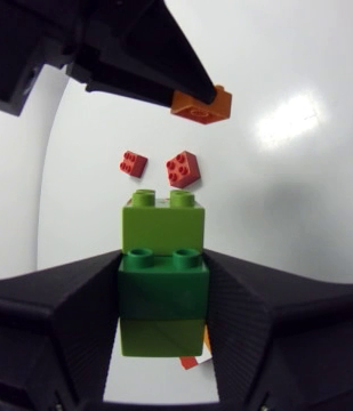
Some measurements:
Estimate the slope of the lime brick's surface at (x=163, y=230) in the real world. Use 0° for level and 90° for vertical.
48°
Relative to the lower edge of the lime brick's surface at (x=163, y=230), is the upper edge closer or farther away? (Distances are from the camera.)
closer
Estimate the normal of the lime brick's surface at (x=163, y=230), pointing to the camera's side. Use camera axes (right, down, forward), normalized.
[0.02, 0.12, -0.99]
